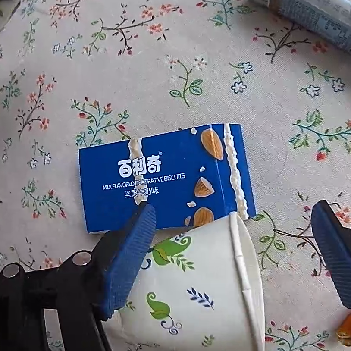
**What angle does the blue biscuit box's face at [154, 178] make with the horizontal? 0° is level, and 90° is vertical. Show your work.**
Normal (right, down, forward): (-0.32, -0.02, -0.95)
Up: (-0.30, -0.04, -0.95)
Result: 2 degrees.

